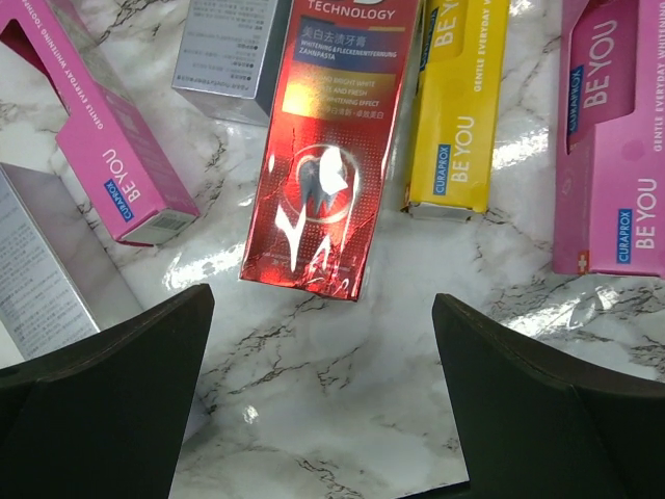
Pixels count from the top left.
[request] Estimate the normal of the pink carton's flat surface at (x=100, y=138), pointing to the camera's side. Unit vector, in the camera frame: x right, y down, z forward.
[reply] x=-0.14, y=-0.04, z=-0.99
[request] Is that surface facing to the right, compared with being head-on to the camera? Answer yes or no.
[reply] No
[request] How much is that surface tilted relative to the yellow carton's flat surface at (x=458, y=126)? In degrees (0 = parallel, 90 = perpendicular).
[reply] 2°
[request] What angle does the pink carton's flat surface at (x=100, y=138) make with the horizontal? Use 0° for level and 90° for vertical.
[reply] 0°
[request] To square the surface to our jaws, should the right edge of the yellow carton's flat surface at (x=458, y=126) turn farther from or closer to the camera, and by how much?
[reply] Turn it 9° farther from the camera
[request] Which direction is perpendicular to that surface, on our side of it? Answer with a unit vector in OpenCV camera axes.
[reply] x=-0.17, y=-0.02, z=-0.99
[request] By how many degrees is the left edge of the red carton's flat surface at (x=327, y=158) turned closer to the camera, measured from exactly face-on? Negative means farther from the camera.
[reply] -7
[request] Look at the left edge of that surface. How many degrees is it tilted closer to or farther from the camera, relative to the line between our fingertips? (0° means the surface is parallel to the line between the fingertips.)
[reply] 6° farther from the camera
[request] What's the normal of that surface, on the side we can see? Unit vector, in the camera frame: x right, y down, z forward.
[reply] x=-0.11, y=-0.06, z=-0.99
